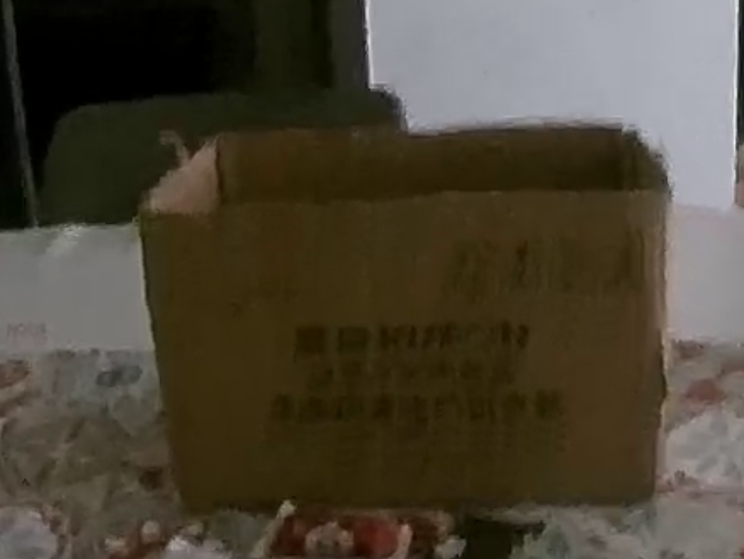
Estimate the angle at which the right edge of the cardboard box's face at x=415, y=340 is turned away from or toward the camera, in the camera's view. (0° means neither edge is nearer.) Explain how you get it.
Normal (right, down, forward): x=-0.11, y=0.36, z=-0.93
Result: 5 degrees toward

